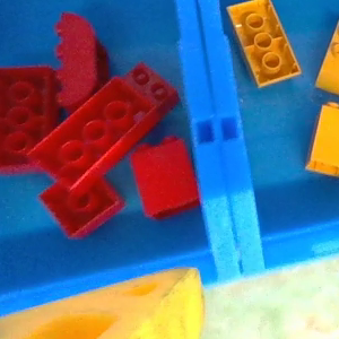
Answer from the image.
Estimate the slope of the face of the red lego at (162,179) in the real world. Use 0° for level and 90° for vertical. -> 1°
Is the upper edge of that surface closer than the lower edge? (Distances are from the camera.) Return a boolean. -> false
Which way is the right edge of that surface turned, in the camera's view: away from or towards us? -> towards
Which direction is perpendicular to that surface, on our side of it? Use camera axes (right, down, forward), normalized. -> (-0.13, -0.17, -0.98)
